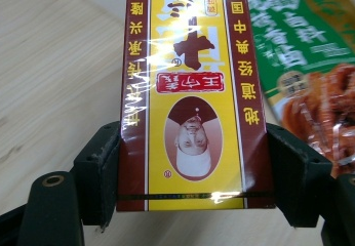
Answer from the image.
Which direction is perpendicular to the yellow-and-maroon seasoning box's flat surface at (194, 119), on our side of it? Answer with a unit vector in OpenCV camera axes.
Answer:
x=0.03, y=-0.29, z=-0.96
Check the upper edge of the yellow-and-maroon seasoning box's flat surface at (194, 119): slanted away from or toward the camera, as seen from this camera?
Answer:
away from the camera
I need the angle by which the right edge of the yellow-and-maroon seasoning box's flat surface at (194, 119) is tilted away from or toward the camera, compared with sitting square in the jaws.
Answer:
0°
